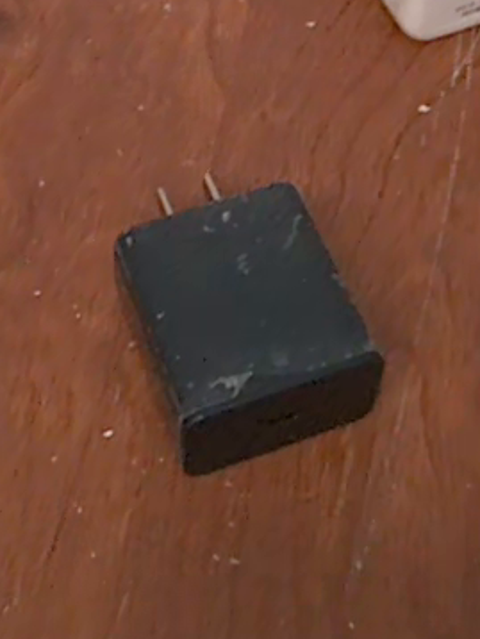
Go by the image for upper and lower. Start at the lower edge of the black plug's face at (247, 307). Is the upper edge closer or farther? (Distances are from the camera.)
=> farther
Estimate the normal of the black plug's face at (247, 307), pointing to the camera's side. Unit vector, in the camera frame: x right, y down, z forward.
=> x=0.04, y=-0.52, z=-0.85
